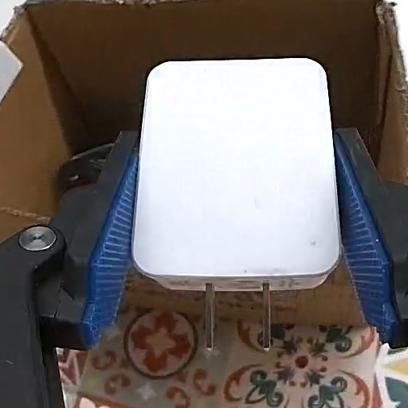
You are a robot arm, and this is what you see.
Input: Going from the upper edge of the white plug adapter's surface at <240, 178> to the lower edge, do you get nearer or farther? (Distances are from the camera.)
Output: nearer
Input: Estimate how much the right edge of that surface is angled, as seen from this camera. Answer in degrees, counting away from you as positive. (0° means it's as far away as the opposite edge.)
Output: -5
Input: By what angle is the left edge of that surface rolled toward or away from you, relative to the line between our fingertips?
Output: away from me by 6°
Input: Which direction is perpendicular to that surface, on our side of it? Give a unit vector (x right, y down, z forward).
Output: (-0.15, -0.27, -0.95)
